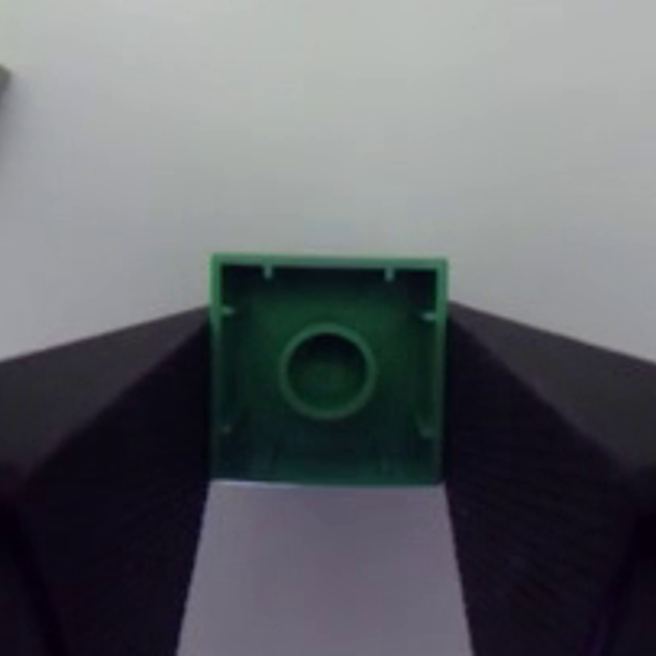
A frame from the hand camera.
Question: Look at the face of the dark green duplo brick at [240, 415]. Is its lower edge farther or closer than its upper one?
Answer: farther

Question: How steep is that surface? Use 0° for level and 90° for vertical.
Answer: 2 degrees

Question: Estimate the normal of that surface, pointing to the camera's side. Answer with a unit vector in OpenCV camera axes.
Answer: [0.01, 0.14, -0.99]

